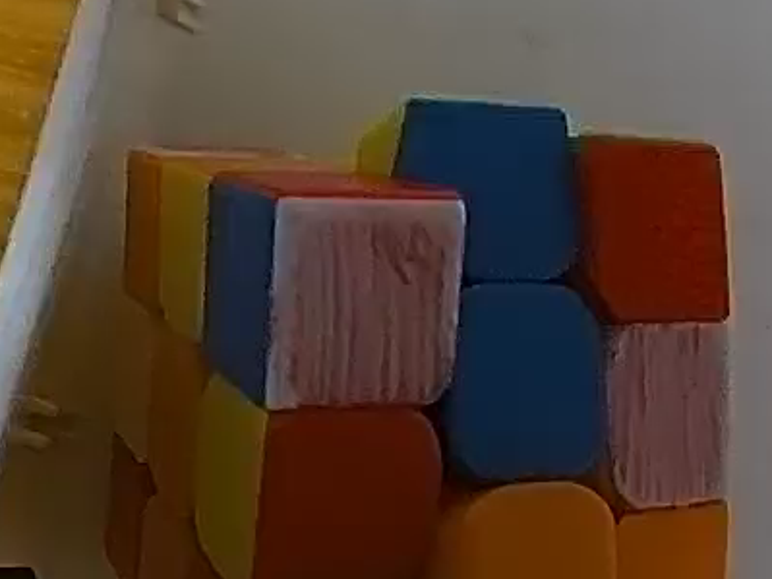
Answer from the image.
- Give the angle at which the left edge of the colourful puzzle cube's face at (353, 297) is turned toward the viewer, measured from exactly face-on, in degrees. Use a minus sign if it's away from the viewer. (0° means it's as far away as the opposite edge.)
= 20
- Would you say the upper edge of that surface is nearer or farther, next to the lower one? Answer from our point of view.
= Nearer.
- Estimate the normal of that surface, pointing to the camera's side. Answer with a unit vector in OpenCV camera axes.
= (0.36, 0.19, -0.92)
